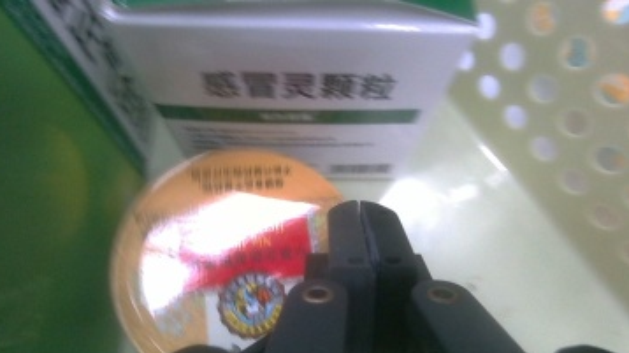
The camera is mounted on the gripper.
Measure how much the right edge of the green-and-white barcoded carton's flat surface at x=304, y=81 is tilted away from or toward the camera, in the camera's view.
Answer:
3 degrees away from the camera
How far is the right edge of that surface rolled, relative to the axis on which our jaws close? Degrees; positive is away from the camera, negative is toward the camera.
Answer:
3
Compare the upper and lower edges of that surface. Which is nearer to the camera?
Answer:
The upper edge
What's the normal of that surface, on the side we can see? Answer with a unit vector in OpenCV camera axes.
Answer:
[0.05, 0.89, -0.44]
